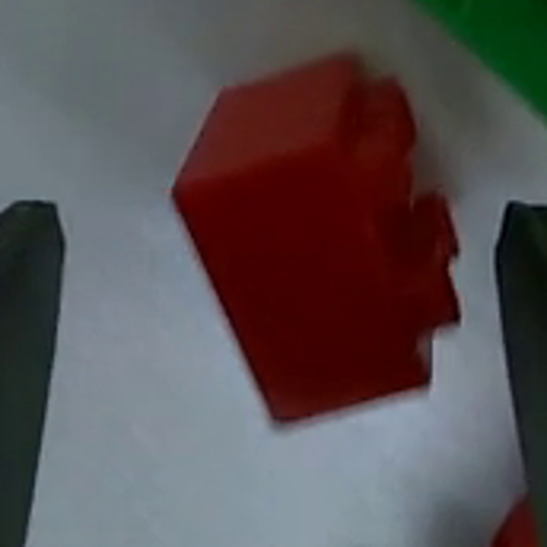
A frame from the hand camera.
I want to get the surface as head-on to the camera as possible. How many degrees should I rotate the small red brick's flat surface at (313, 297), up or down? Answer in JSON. {"turn": "up", "degrees": 30}
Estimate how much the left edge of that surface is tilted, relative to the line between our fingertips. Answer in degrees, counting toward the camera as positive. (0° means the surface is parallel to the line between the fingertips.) -6
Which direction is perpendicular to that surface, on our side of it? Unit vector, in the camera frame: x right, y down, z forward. (-0.11, 0.48, -0.87)
